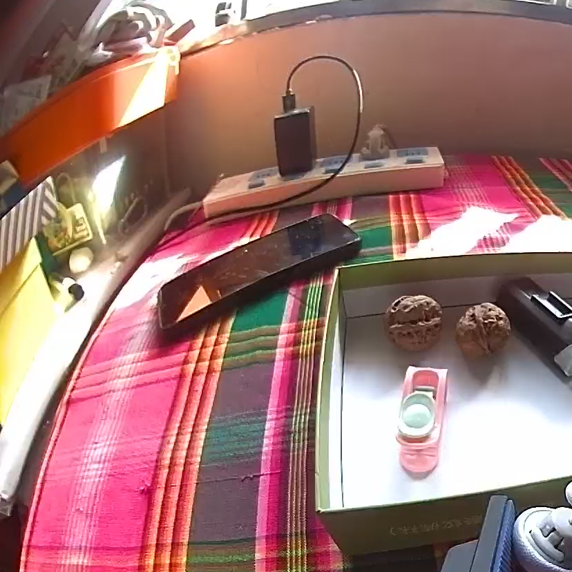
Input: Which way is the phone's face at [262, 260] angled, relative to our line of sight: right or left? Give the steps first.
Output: Normal (right, down, forward): x=-0.24, y=-0.83, z=-0.49
Result: left
